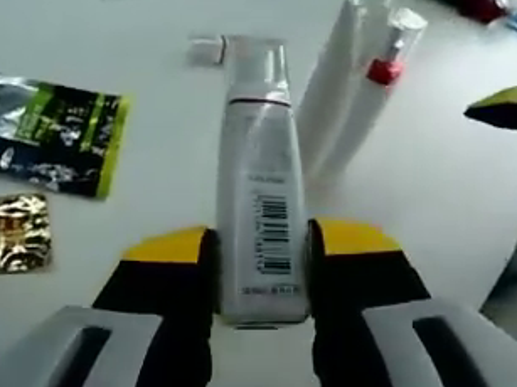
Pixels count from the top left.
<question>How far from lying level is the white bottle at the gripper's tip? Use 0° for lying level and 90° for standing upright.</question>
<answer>8 degrees</answer>
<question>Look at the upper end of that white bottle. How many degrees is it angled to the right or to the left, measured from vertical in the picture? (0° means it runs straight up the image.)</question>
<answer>2 degrees left</answer>
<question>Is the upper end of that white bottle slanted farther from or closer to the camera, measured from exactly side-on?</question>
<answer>Farther</answer>
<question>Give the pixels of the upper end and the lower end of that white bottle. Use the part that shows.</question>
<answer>(x=256, y=37) and (x=265, y=323)</answer>
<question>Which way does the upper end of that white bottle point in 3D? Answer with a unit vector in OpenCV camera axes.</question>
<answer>[-0.02, -0.90, 0.44]</answer>
